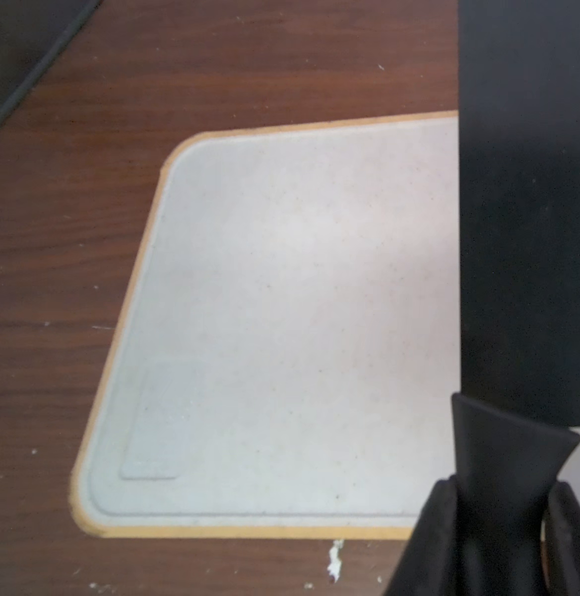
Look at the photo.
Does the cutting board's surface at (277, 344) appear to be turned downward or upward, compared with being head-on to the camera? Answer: upward
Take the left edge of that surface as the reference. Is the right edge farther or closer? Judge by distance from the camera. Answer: closer
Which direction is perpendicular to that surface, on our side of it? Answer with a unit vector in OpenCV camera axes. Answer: (-0.56, -0.30, -0.77)
